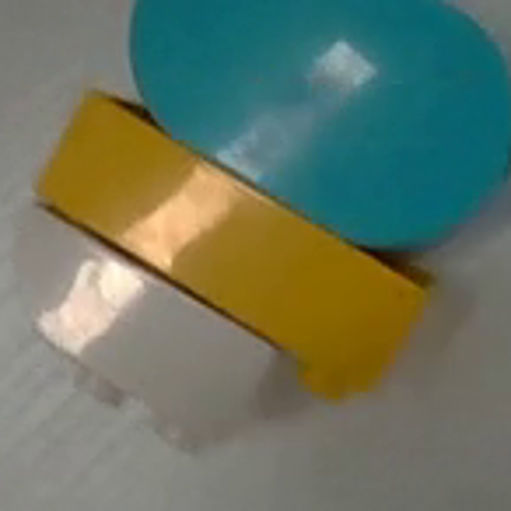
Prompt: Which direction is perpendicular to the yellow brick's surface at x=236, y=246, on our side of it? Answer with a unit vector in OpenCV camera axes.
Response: x=-0.19, y=0.03, z=-0.98

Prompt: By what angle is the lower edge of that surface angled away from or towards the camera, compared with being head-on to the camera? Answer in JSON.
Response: {"direction": "away", "degrees": 2}

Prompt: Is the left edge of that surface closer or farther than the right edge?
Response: Farther

